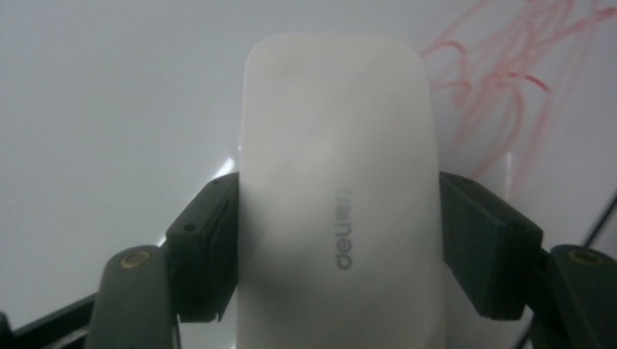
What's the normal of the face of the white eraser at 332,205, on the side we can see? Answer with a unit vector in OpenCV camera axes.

[0.03, -0.21, -0.98]

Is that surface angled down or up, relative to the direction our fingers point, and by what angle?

30° up

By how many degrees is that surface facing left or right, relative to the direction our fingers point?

2° right

